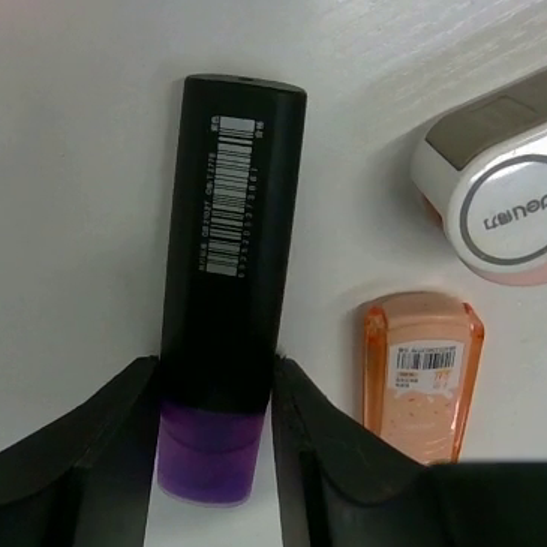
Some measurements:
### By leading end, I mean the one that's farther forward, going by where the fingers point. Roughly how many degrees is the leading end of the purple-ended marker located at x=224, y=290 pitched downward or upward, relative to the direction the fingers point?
64° upward.

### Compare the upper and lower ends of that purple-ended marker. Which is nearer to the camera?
The upper end.

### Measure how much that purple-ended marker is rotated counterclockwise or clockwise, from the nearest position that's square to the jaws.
7° clockwise.

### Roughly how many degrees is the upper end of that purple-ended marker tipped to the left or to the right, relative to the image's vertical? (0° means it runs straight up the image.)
6° to the right.

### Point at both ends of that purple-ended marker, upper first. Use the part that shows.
x=245, y=77 and x=203, y=502

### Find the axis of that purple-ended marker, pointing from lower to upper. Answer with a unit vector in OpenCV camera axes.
(0.12, -0.92, -0.36)

